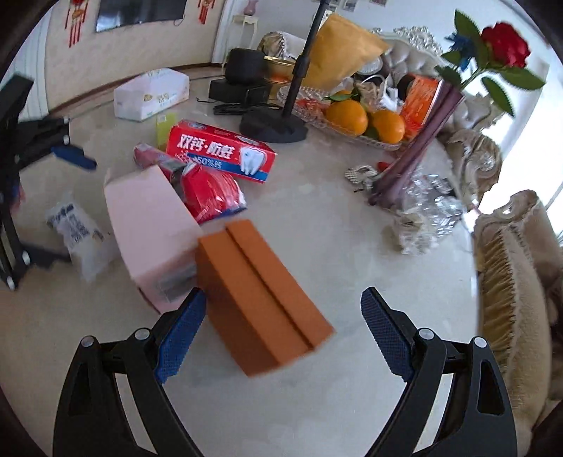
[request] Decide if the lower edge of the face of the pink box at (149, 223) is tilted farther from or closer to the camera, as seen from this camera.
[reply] Closer to the camera
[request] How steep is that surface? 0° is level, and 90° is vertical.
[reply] 1 deg
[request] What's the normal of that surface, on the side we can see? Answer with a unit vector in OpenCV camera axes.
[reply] [0.25, -0.61, -0.75]
